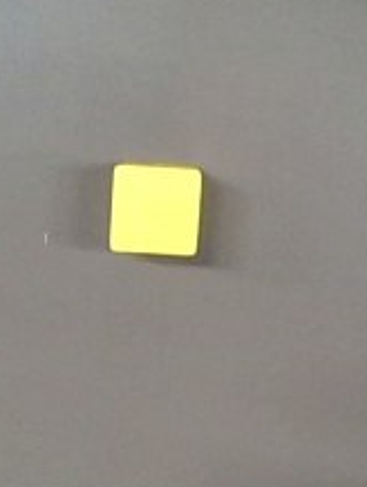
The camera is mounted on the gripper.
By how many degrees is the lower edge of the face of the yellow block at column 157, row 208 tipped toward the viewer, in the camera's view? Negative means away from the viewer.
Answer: -4
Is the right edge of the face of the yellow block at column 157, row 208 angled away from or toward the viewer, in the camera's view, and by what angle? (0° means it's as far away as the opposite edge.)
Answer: 0°
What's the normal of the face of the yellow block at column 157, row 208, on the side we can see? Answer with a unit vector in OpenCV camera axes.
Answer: (0.03, 0.11, -0.99)
